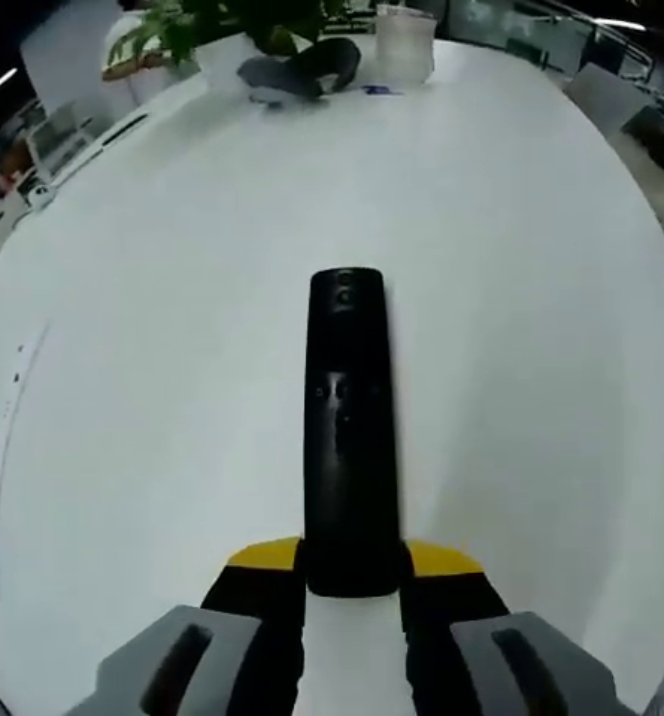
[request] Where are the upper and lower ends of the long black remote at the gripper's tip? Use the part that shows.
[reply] (350, 269) and (350, 597)
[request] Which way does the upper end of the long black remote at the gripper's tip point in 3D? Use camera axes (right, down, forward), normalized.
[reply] x=0.02, y=-0.92, z=0.39
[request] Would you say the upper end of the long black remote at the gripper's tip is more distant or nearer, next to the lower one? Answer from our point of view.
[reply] More distant
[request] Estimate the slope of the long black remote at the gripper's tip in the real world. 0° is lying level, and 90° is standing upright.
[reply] 1°
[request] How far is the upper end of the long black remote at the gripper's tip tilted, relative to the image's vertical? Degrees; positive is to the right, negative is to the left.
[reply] 0
